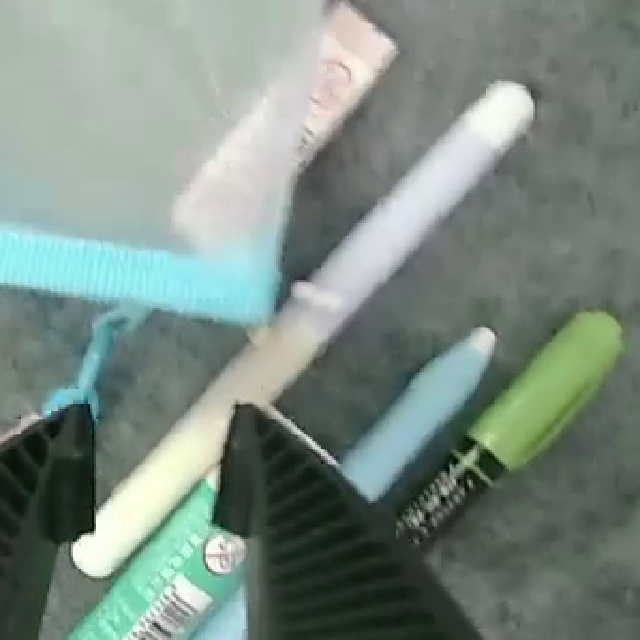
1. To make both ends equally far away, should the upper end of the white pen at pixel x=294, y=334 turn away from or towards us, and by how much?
Turn it 5 degrees towards us
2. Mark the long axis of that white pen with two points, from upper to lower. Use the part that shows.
x=526, y=89 and x=77, y=565
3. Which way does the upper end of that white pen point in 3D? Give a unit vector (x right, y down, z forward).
[0.68, -0.73, 0.12]
